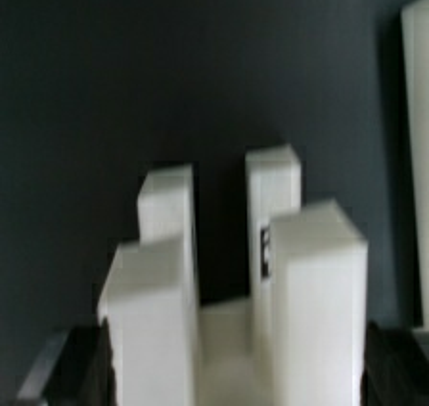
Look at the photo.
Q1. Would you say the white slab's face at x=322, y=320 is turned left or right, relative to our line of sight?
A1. Right.

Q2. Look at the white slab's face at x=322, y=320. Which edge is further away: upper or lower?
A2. Lower.

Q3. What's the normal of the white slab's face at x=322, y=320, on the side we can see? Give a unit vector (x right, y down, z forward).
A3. x=0.09, y=0.33, z=-0.94

